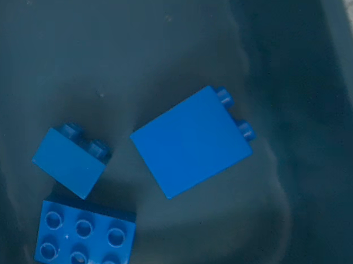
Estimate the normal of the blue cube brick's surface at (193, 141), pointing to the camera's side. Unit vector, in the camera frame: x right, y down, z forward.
x=0.06, y=0.04, z=-1.00
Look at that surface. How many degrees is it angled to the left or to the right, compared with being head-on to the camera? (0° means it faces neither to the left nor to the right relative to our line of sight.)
Right by 5 deg
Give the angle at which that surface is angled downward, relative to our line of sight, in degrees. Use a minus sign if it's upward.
4
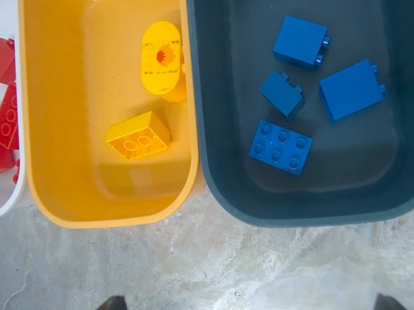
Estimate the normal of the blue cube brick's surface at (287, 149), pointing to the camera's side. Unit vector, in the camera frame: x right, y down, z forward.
x=-0.38, y=-0.04, z=-0.92
